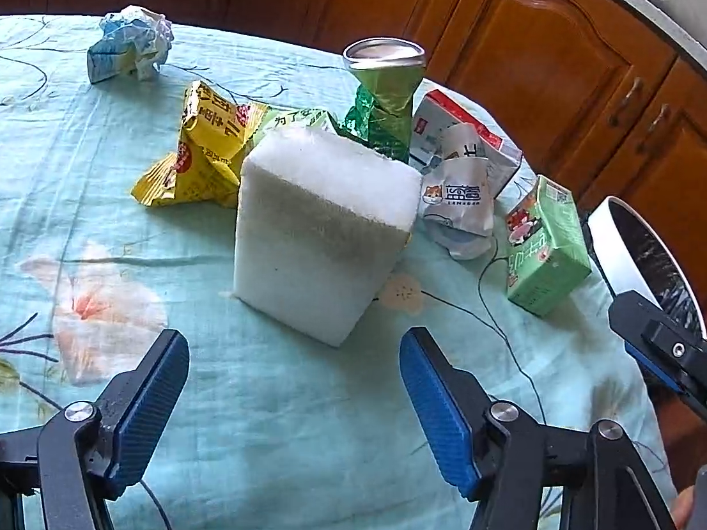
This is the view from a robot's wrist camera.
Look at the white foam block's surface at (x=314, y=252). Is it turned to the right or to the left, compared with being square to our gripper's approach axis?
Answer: Left.
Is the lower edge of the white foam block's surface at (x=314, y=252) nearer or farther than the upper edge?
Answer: Farther.
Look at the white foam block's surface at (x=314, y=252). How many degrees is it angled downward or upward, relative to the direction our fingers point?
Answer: 35° down.
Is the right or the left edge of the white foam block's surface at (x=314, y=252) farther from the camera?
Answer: Left.
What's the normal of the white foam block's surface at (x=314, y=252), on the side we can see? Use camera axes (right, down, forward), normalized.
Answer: (-0.31, 0.75, -0.59)
